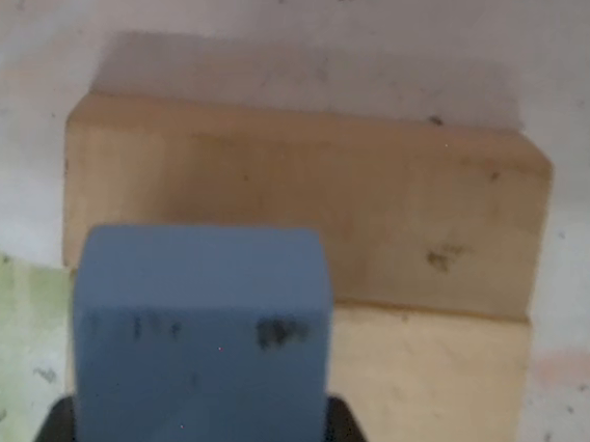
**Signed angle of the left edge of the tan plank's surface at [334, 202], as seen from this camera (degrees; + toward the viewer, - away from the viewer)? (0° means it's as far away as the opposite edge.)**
7

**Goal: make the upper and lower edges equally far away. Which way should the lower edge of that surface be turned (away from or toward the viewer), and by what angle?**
Turn it toward the viewer by 24 degrees.

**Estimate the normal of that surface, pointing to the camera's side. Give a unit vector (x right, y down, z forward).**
x=0.05, y=0.43, z=-0.90

